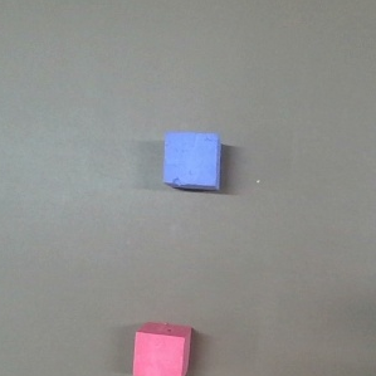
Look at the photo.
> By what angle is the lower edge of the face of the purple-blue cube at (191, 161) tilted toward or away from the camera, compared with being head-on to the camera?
7° toward.
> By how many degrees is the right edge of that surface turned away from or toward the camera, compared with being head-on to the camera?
1° toward.
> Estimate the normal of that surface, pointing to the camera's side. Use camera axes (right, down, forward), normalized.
x=-0.03, y=-0.06, z=-1.00
